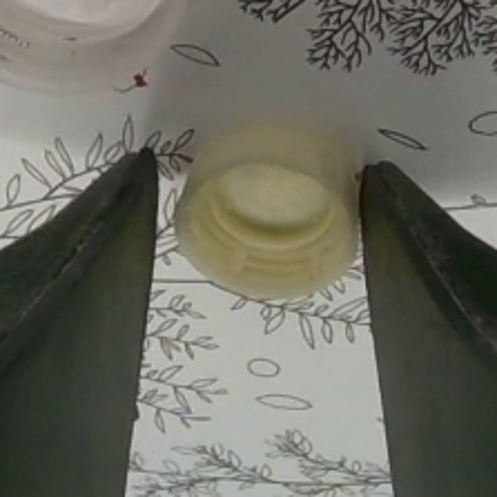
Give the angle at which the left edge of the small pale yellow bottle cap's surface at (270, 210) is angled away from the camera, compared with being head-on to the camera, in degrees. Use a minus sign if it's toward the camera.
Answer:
5
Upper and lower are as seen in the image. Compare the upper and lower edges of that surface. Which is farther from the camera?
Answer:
lower
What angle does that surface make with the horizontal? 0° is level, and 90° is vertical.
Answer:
18°
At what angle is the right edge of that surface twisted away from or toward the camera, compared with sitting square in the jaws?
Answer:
4° toward
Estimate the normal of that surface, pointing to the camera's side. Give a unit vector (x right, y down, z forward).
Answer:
[-0.10, 0.43, -0.90]
